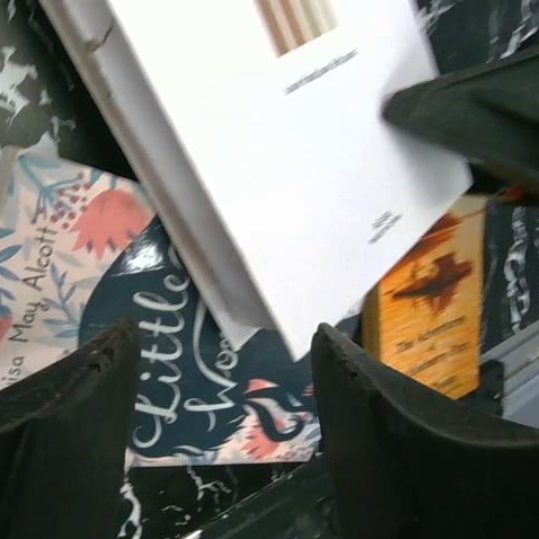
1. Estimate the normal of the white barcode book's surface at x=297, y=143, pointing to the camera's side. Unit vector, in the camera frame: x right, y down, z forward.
x=0.63, y=0.01, z=-0.77
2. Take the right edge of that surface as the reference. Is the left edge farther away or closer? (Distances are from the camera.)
Closer
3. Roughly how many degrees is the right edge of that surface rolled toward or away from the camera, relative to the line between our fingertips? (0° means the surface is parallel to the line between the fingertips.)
Away by 35°
